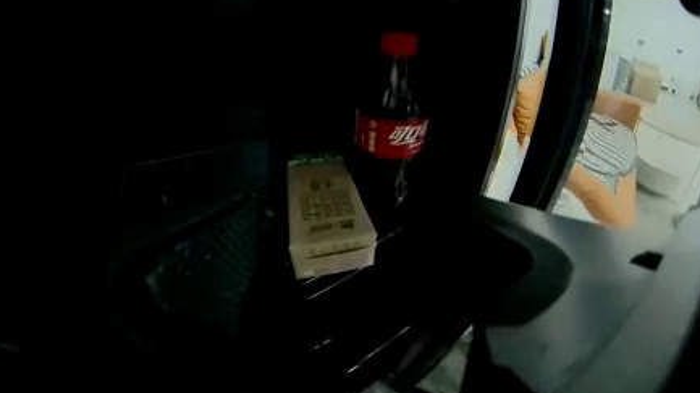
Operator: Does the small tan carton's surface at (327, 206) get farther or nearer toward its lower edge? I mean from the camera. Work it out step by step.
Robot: Normal (right, down, forward): [0.01, -0.72, -0.70]
Result: Nearer
